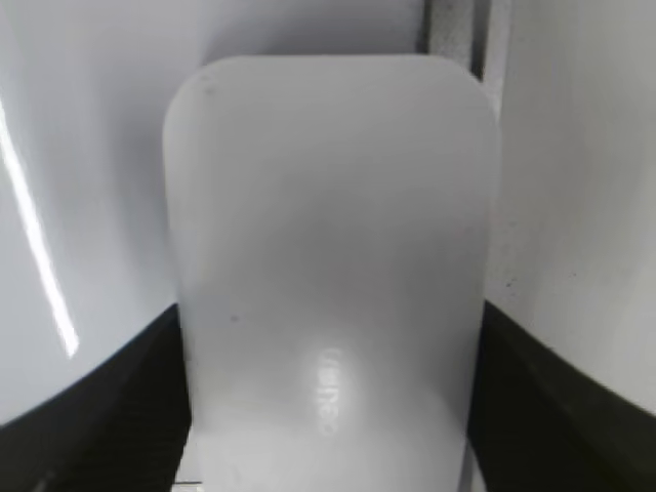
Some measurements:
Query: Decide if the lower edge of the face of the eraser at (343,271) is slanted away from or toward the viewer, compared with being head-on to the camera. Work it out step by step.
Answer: Normal (right, down, forward): [0.02, 0.33, -0.95]
Result: Away from the viewer
